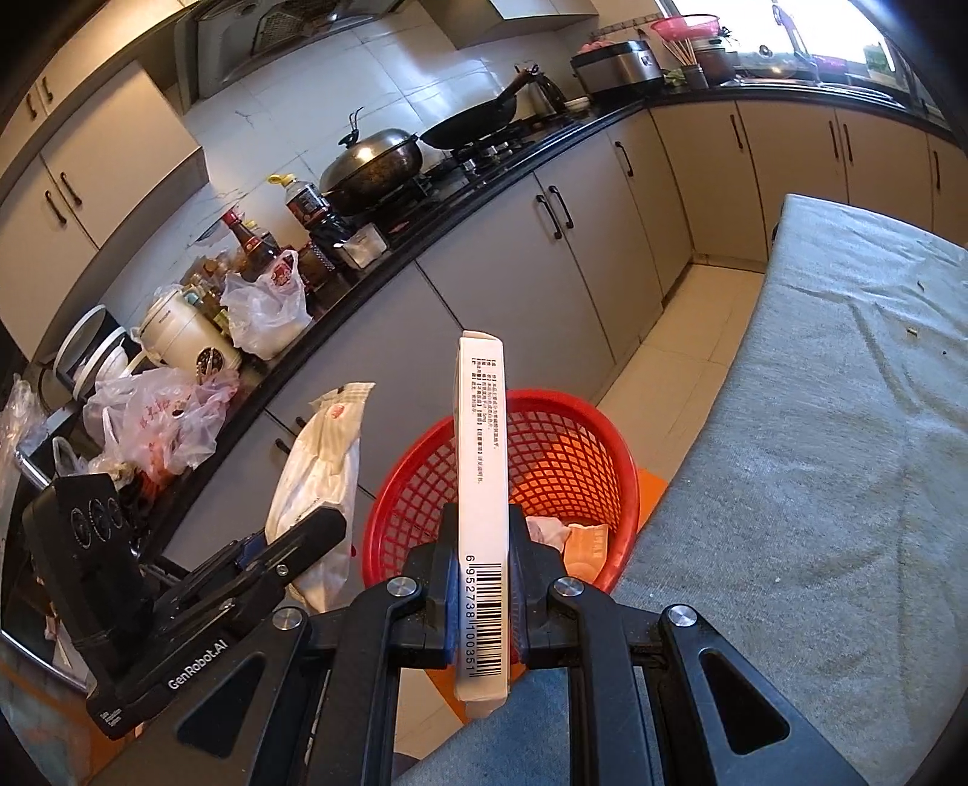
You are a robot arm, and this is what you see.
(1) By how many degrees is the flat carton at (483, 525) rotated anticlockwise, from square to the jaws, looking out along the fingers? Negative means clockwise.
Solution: 0
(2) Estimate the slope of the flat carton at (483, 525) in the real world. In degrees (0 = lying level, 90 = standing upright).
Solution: 19°.
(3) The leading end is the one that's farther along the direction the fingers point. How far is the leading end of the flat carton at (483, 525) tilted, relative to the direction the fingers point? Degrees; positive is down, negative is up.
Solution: -54
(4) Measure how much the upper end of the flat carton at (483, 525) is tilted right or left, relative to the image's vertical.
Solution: 0°.
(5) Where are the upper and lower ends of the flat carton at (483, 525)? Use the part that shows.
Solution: (483, 330) and (482, 716)
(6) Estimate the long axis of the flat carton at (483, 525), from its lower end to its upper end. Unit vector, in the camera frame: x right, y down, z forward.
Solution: (0.00, -0.91, 0.42)
